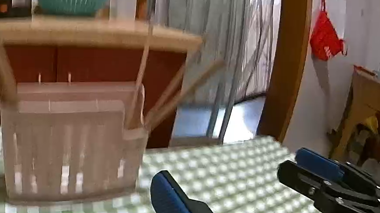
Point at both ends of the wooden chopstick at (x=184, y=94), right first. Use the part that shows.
(x=222, y=59) and (x=145, y=128)

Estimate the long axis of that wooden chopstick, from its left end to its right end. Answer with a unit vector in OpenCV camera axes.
(0.76, -0.62, -0.18)

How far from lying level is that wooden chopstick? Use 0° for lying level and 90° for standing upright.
52 degrees

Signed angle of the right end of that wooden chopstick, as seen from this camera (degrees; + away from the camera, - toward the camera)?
-10

